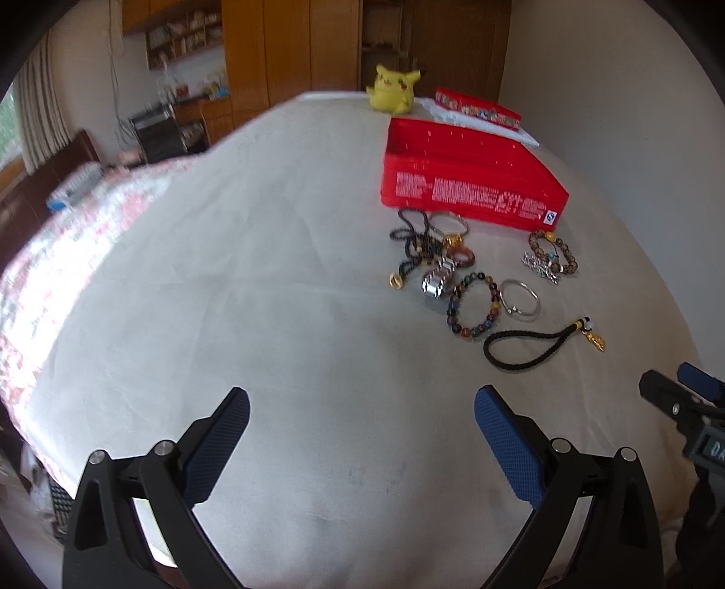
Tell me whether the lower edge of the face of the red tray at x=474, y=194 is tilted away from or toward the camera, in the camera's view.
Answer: away from the camera
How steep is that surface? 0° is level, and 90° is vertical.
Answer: 89°
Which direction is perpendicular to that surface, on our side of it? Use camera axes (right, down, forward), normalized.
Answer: (-0.12, 0.74, -0.66)
